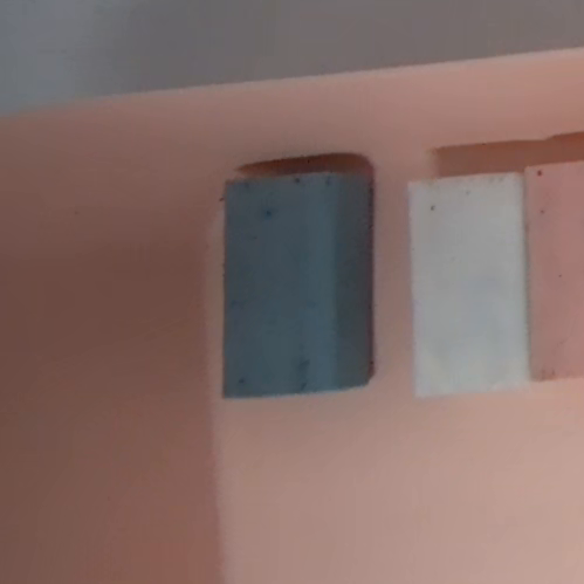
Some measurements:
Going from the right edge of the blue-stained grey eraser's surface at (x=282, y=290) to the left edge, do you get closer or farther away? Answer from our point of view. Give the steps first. Normal (right, down, forward): [-0.72, 0.03, -0.69]
Result: Farther away
